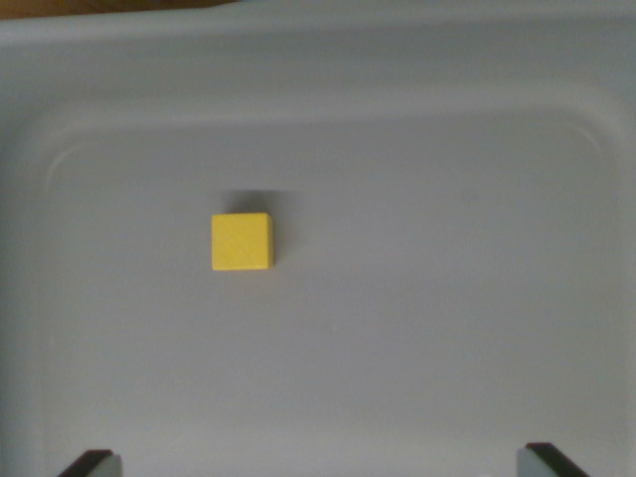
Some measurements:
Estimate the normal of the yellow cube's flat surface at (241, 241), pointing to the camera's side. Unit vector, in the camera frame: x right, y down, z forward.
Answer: (-0.01, -0.02, -1.00)
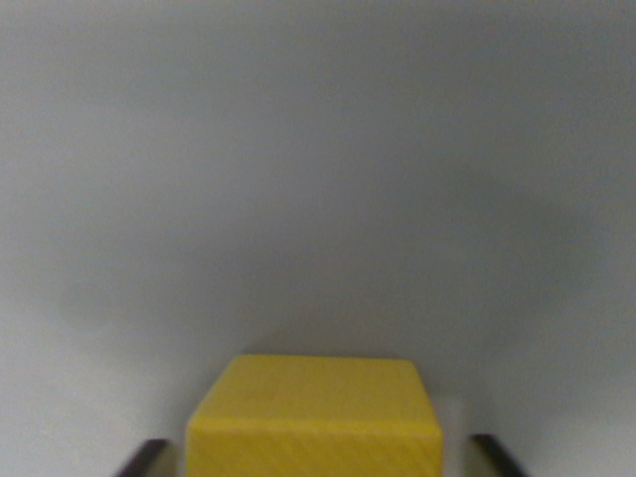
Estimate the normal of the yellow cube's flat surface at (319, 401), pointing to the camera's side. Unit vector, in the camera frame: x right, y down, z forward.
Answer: (0.04, -0.99, -0.09)
